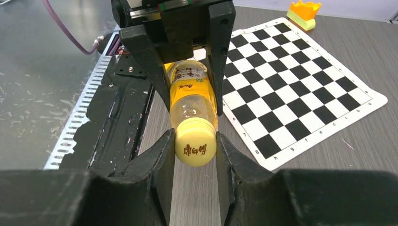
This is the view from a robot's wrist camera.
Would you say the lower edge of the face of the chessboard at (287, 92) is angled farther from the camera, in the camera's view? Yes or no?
no
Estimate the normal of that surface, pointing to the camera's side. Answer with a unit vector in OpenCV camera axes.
(0.06, -0.54, -0.84)
